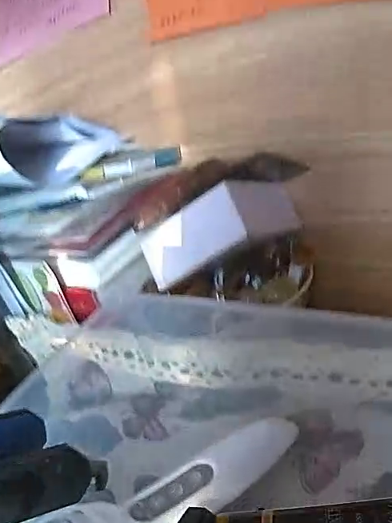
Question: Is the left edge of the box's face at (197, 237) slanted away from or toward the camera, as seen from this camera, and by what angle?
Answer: Away from the camera by 32 deg

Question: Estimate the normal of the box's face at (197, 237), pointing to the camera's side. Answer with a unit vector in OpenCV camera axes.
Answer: (-0.51, 0.25, -0.82)

